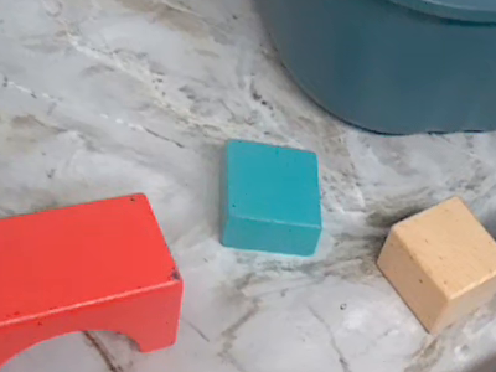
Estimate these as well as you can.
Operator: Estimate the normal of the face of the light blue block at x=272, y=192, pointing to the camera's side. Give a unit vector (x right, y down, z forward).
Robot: (0.17, -0.66, -0.73)
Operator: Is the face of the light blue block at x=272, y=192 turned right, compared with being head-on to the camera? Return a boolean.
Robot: true
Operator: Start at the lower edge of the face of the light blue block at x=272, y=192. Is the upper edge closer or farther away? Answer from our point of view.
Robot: farther away
